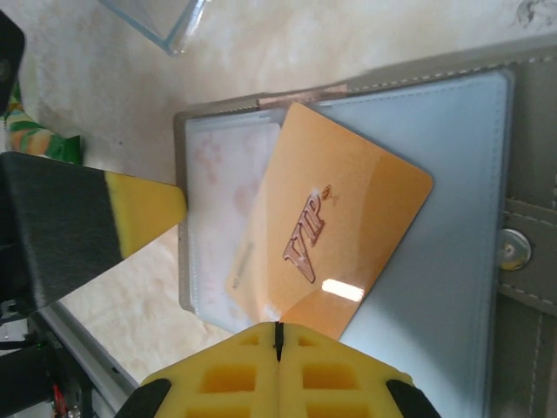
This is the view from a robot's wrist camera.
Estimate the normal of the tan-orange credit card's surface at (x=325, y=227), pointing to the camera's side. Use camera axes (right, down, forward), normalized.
(-0.66, 0.09, -0.75)

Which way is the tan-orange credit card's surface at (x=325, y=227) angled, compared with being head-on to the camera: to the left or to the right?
To the left.

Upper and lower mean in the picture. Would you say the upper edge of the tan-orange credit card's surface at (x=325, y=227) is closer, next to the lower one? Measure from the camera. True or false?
True.

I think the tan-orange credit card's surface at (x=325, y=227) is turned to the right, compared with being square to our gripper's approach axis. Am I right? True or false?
False.

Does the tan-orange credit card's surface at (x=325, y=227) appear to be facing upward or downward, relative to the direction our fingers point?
Upward.

